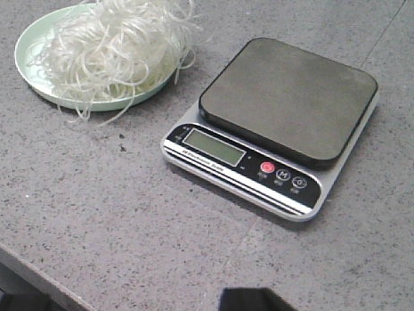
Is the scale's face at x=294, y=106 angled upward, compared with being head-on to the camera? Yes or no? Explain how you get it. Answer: Normal (right, down, forward): x=0.14, y=-0.67, z=-0.73
Result: Yes.
